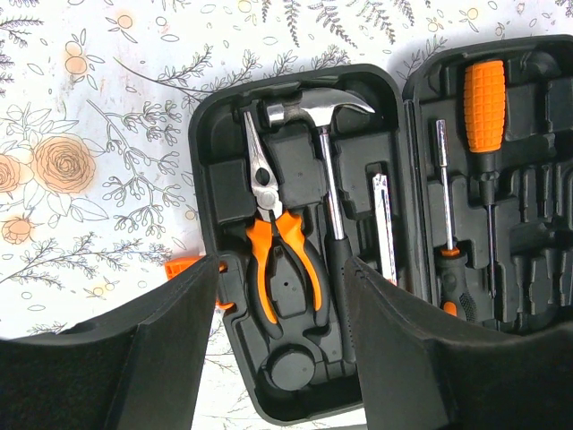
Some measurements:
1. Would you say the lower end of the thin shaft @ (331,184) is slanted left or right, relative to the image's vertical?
Right.
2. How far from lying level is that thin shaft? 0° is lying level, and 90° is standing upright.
3°.
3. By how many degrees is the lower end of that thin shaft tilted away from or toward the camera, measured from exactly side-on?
Away by 12°.
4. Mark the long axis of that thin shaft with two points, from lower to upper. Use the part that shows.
(339,239) and (322,127)
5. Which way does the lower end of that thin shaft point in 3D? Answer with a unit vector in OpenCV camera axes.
(0.17, 0.95, 0.27)
